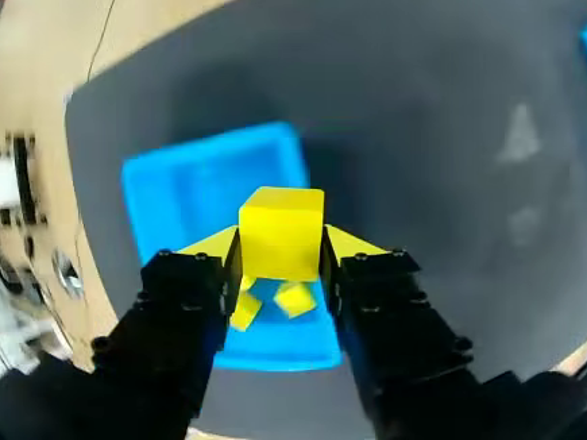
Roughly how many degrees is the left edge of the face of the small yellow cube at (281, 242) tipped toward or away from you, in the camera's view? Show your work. Normal (right, down, forward): [-0.07, 0.32, -0.94]
Result: Away by 7 degrees.
